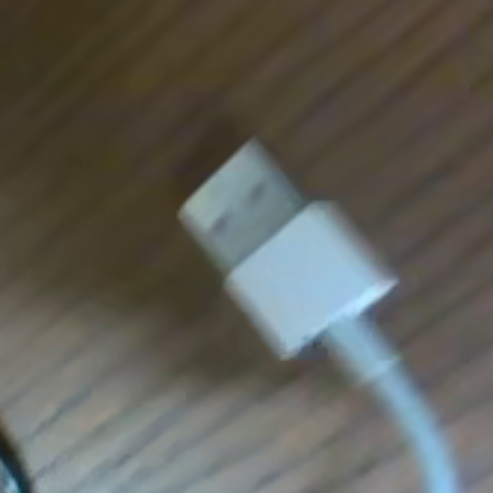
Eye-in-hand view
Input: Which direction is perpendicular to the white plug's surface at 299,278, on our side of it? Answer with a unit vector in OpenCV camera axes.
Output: (-0.39, 0.06, -0.92)
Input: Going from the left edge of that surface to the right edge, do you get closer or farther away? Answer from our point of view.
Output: closer
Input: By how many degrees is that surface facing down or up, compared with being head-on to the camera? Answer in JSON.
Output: {"direction": "down", "degrees": 5}
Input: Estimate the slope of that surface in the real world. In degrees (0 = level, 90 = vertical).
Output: 30°
